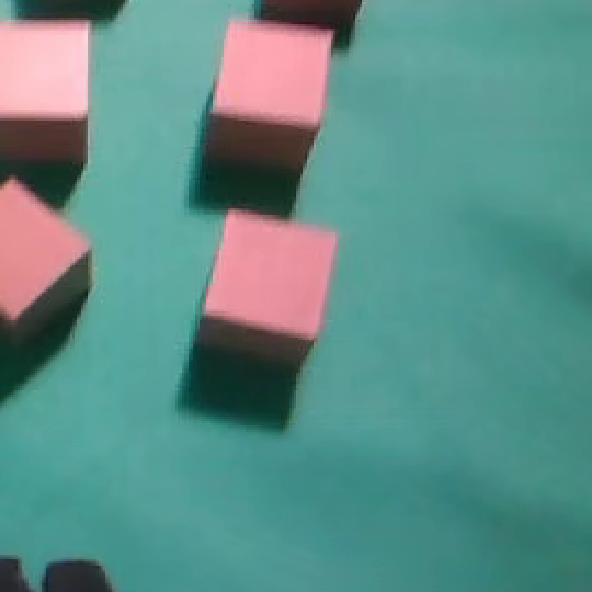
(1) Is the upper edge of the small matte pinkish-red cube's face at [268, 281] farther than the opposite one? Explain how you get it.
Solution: Normal (right, down, forward): x=0.16, y=-0.40, z=-0.90
Result: yes
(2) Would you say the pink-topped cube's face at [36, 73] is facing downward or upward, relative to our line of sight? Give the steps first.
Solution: Normal (right, down, forward): x=0.14, y=-0.39, z=-0.91
Result: upward
